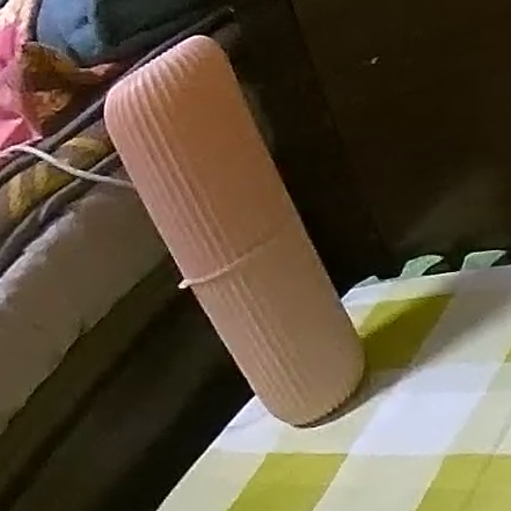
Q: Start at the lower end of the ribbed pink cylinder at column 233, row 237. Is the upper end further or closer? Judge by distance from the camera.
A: Closer
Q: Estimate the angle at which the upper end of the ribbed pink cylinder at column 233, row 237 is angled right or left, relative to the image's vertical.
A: 28° left
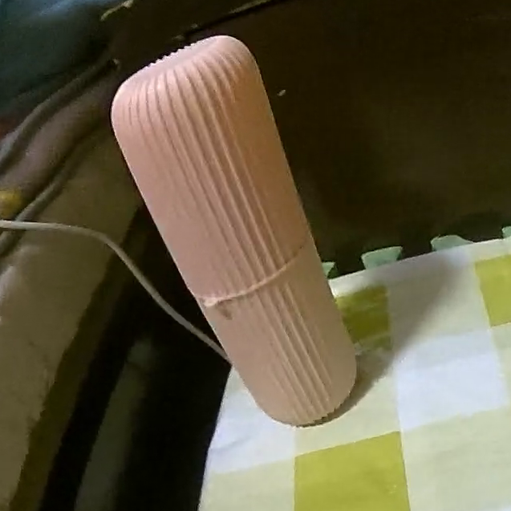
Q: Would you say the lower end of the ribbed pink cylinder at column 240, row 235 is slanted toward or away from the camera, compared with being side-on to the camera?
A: Away
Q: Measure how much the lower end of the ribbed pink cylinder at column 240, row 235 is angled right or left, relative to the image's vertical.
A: 23° right
